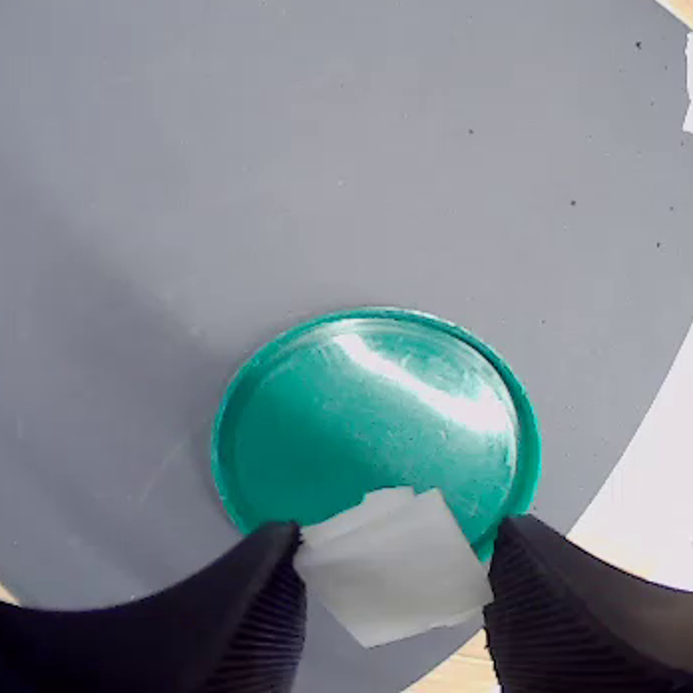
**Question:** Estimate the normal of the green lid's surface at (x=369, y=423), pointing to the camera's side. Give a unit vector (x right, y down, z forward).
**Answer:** x=-0.01, y=0.07, z=-1.00

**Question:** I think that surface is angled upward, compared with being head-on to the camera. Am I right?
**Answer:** Nope.

